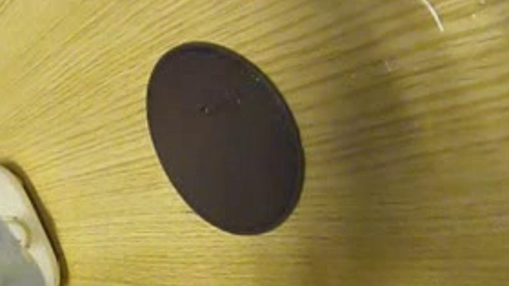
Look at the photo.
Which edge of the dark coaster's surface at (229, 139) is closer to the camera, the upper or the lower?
the upper edge
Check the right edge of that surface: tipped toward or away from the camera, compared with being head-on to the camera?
toward the camera
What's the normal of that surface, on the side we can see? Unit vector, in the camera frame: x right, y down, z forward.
[-0.58, 0.27, -0.77]
